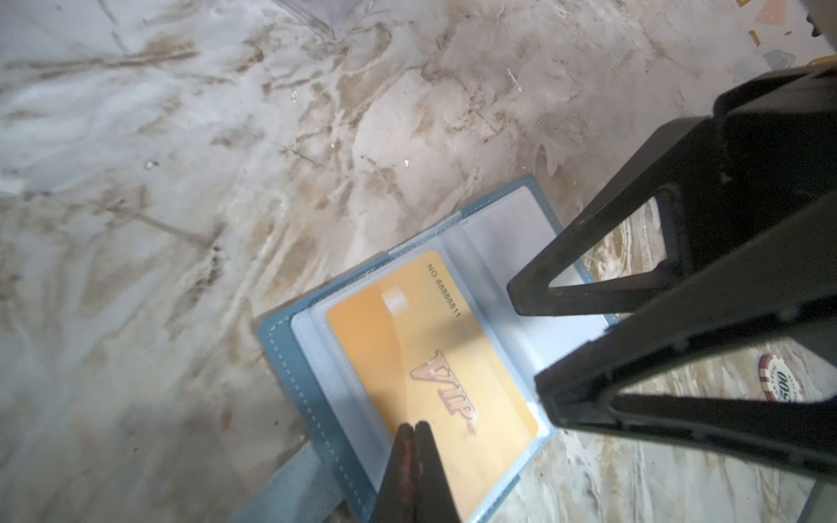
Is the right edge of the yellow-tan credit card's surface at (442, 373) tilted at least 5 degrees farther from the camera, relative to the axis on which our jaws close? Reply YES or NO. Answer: YES
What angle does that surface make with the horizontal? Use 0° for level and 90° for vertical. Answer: 0 degrees
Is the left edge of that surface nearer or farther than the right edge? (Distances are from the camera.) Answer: Nearer
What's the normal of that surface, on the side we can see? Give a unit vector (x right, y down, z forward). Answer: [0.35, -0.31, -0.88]
